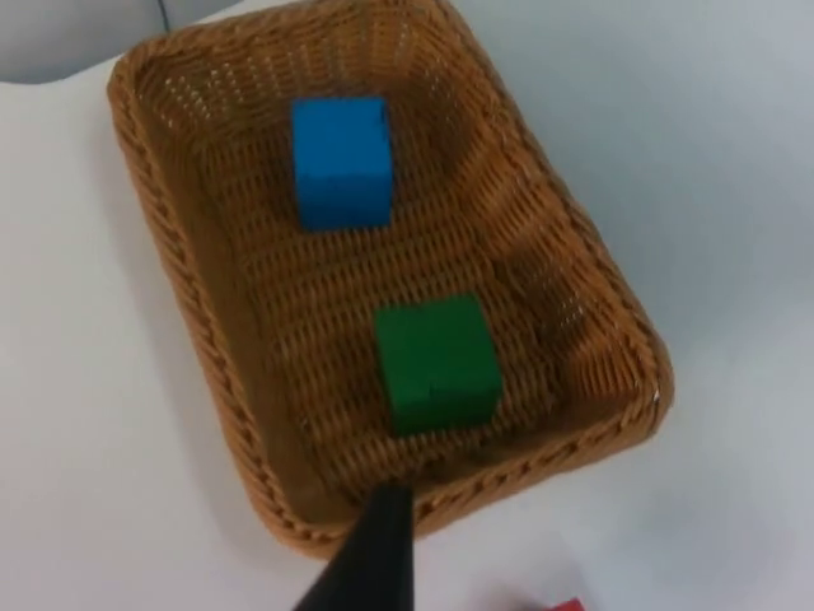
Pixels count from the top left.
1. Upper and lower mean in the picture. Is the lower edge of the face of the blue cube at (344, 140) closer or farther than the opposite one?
closer
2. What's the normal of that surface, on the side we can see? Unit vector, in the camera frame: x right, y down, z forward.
(0.05, -0.45, -0.89)
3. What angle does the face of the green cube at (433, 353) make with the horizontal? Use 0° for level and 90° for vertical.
3 degrees
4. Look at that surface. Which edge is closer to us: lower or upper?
lower
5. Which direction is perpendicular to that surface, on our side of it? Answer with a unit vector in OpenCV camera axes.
(0.02, -0.46, -0.89)
